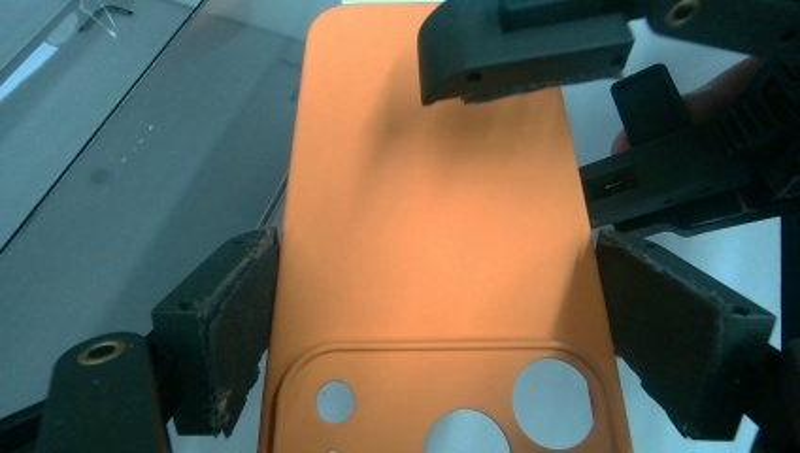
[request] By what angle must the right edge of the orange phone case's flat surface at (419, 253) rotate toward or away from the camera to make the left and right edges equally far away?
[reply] turn it 3 degrees toward the camera
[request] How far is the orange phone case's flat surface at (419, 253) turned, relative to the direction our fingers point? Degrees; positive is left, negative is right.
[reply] 0
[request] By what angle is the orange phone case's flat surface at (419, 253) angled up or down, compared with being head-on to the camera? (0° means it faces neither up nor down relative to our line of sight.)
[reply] 20 degrees up
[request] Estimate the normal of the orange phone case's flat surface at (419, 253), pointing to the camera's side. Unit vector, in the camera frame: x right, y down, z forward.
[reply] (0.00, -0.40, -0.92)
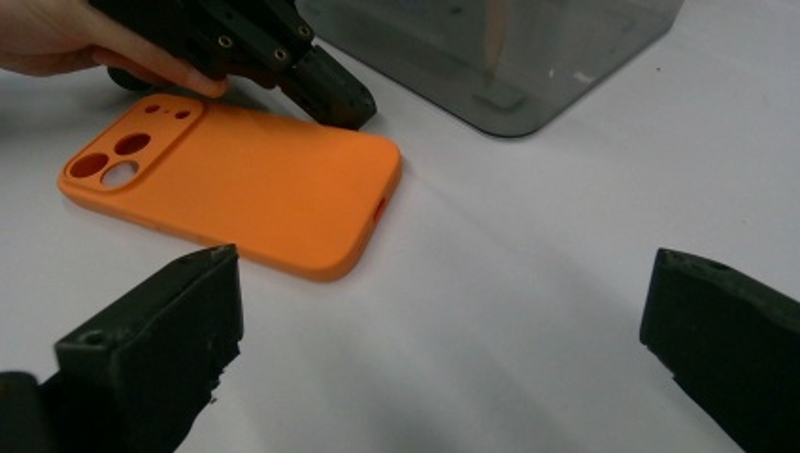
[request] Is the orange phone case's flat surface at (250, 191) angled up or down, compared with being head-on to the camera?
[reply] up
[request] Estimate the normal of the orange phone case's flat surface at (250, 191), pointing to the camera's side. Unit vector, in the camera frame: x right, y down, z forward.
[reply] (-0.06, -0.60, -0.80)
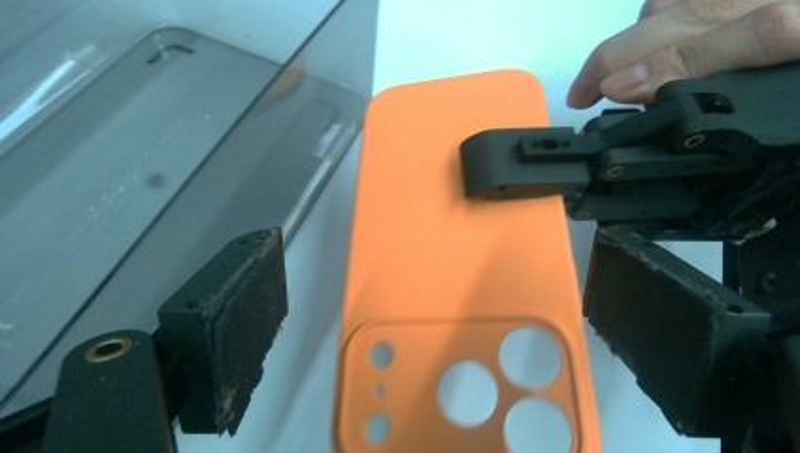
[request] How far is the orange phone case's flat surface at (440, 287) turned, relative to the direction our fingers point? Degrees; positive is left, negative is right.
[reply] 8
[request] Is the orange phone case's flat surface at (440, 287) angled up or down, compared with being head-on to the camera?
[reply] up
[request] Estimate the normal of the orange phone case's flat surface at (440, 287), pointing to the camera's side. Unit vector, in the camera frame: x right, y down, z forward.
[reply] (-0.10, -0.44, -0.89)
